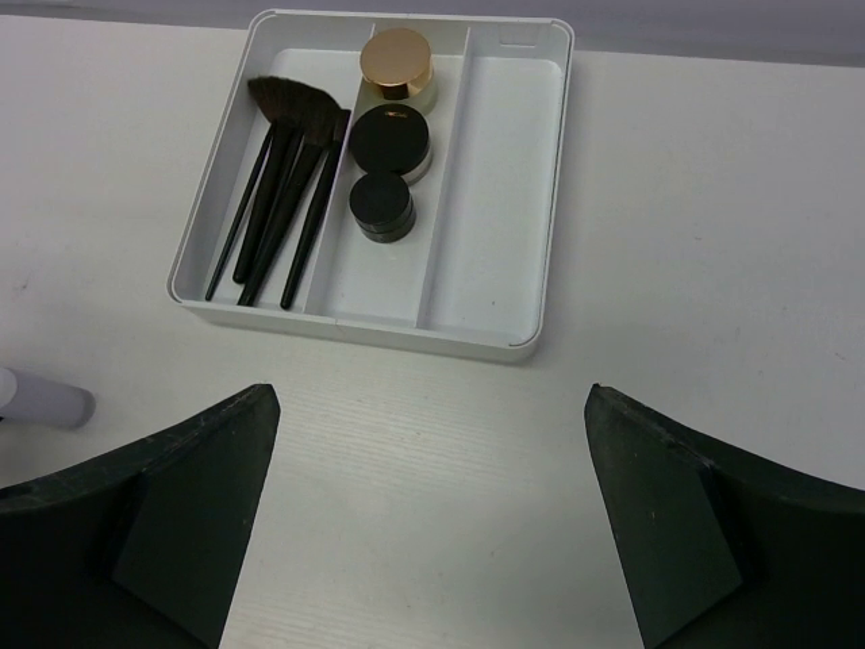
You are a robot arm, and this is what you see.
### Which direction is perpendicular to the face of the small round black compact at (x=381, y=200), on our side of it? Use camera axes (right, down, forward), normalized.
x=-0.07, y=-0.28, z=-0.96

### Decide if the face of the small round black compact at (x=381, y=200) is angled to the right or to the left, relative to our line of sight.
To the left.

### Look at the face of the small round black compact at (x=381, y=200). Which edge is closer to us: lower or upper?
The lower edge.

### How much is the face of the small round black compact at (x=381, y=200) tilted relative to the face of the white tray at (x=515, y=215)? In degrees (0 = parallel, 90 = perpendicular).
1 degree.

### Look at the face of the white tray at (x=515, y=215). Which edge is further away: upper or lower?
The upper edge.

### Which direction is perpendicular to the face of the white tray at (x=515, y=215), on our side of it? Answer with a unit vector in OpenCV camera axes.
x=-0.09, y=-0.30, z=-0.95

